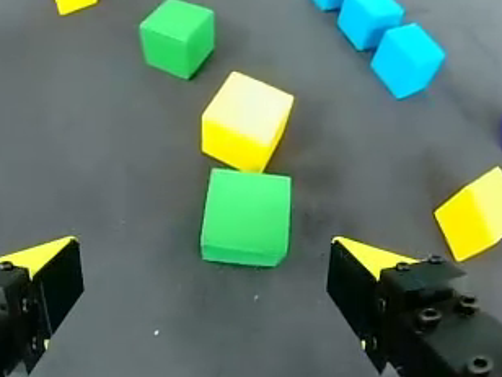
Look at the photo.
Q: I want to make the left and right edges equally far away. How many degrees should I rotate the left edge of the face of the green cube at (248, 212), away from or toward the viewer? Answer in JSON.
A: {"turn": "away", "degrees": 5}
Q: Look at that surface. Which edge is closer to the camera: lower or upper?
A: The lower edge
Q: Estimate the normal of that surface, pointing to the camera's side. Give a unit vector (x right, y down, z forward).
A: (0.09, -0.39, -0.92)
